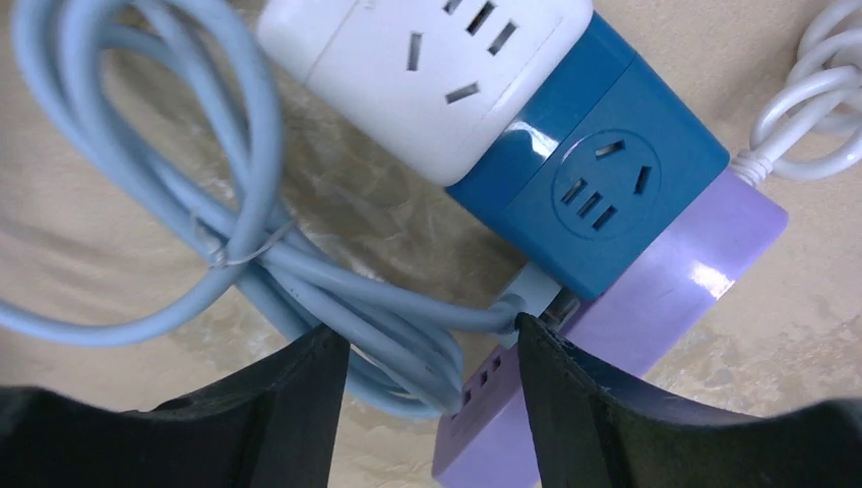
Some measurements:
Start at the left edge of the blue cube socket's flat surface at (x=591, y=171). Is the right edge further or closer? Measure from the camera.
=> further
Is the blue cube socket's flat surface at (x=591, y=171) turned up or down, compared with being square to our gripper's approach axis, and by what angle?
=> 25 deg up
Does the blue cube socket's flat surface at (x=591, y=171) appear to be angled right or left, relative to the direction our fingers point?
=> right
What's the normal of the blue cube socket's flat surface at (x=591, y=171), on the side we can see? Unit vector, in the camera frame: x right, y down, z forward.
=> (0.13, 0.35, -0.93)
